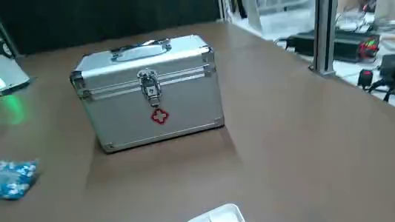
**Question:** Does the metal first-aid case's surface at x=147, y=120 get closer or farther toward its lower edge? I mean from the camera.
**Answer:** farther

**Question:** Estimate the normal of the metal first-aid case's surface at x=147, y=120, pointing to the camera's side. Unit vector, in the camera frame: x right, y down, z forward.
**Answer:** (0.16, 0.36, -0.92)

